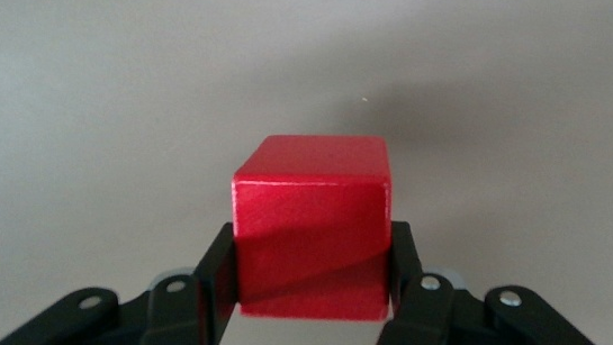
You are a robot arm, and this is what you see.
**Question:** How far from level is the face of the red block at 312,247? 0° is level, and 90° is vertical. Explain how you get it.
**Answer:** Normal (right, down, forward): [-0.13, 0.33, -0.94]
Up: [-0.16, 0.40, -0.90]
Result: 5 degrees

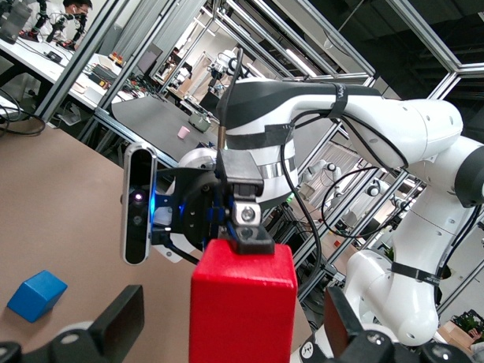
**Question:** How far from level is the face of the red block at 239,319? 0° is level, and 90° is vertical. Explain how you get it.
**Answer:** Normal (right, down, forward): [0.00, 0.07, -1.00]
Up: [0.59, -0.79, -0.17]
Result: 84 degrees

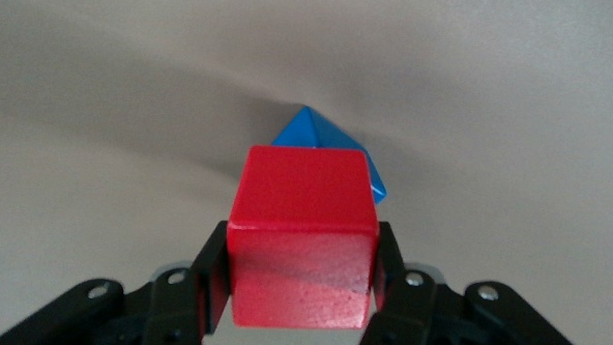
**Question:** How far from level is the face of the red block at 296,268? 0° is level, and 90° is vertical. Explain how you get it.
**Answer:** Normal (right, down, forward): [-0.02, 0.52, -0.85]
Up: [0.09, 0.53, -0.85]
Result: 7 degrees

